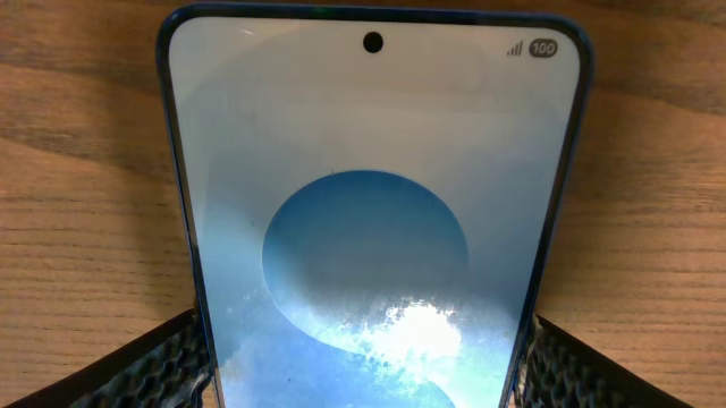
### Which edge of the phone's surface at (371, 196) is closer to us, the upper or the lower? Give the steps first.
Normal (right, down, forward): (-0.01, 0.37, -0.93)
Result: the upper edge

